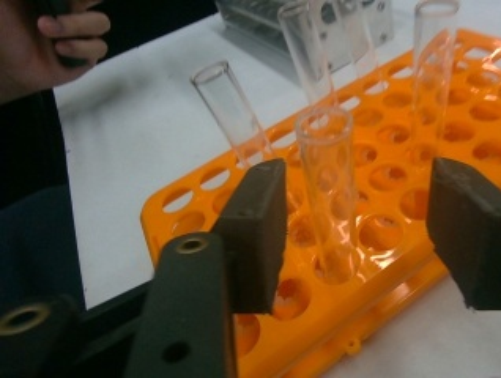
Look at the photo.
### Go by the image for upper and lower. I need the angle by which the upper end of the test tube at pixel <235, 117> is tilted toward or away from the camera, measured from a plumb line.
0 degrees

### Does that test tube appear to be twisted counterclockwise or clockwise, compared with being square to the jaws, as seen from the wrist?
counterclockwise

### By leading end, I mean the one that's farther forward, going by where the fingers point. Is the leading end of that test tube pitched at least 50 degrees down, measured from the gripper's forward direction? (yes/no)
yes

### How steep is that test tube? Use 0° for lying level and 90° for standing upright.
88 degrees

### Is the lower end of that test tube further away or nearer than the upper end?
further away

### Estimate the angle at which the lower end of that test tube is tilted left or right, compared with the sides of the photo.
right by 29 degrees

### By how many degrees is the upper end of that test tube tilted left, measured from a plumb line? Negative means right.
2

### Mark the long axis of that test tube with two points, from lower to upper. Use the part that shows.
<261, 163> and <207, 66>

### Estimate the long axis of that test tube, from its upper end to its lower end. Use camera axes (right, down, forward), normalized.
[0.40, 0.64, 0.65]

